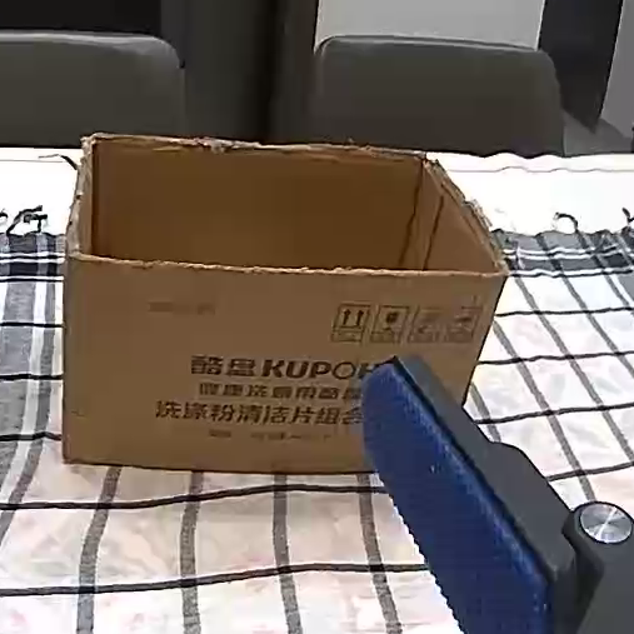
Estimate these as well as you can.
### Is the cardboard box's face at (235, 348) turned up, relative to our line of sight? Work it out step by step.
Normal (right, down, forward): x=0.14, y=0.61, z=-0.78
Result: Nope.

